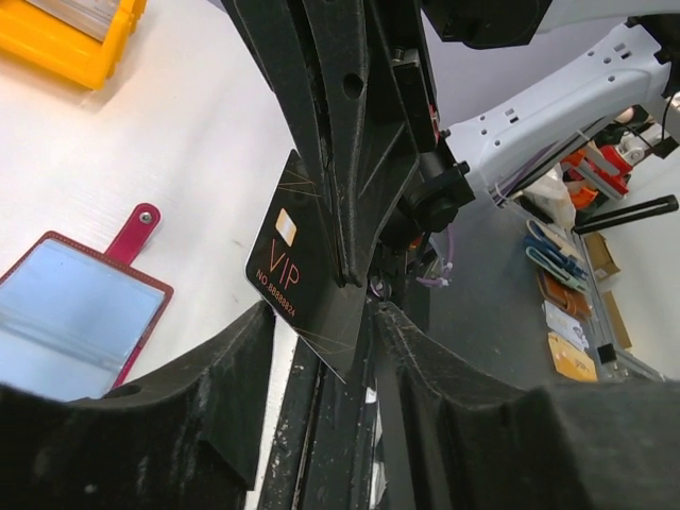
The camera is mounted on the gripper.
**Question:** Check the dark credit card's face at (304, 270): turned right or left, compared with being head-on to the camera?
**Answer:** Right

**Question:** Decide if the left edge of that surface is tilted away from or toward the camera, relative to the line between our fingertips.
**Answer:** Toward the camera

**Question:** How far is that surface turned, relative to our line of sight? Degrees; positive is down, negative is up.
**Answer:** -7

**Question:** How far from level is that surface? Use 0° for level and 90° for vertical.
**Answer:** 36 deg

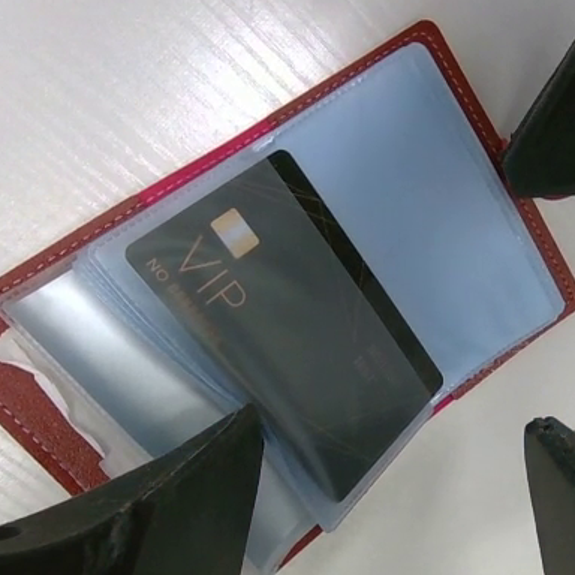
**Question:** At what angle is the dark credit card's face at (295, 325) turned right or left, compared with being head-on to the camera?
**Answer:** 22 deg right

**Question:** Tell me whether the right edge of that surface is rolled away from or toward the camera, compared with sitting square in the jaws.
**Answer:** Away from the camera

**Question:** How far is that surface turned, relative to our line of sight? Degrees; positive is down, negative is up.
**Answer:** -7

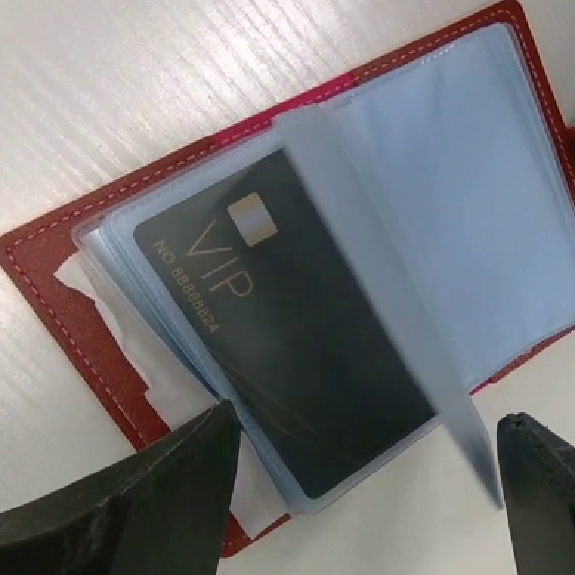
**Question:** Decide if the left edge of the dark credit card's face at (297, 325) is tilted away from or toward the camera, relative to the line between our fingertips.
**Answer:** Toward the camera

